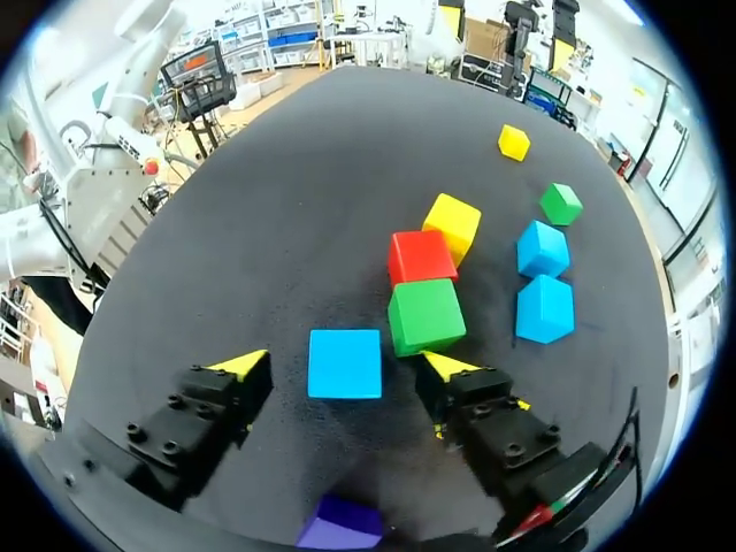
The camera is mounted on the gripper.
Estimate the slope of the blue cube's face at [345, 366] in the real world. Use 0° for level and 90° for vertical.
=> 2 deg.
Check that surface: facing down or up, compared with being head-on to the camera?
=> Up.
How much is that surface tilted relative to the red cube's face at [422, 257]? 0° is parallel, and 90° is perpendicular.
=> 2 deg.
